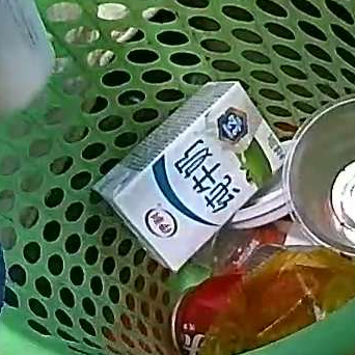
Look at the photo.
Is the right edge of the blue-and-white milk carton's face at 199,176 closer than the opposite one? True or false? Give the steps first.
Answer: Normal (right, down, forward): (0.36, 0.13, -0.93)
Result: False.
